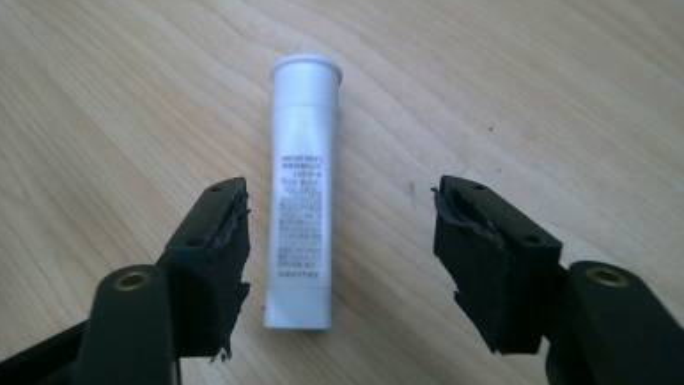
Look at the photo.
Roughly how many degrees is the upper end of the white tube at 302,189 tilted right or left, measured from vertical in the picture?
1 degree right
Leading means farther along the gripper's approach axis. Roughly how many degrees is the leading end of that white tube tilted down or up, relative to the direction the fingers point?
57 degrees up
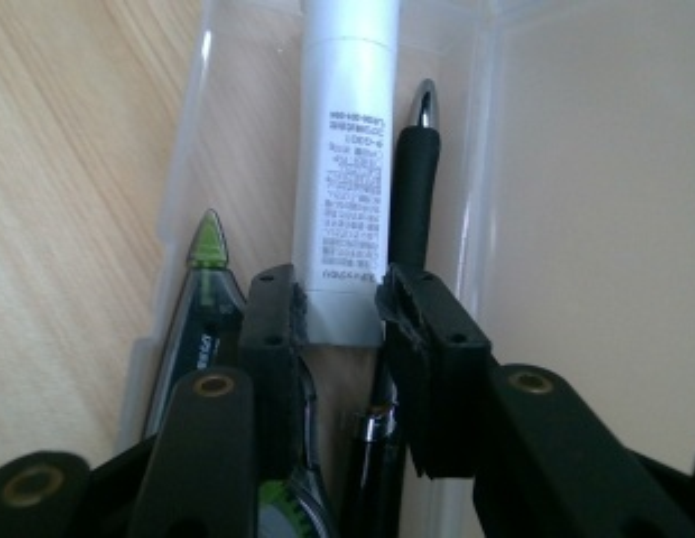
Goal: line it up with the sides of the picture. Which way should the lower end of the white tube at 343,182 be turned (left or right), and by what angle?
turn it 3 degrees right
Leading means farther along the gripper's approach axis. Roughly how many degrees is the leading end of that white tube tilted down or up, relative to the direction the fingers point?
74 degrees up
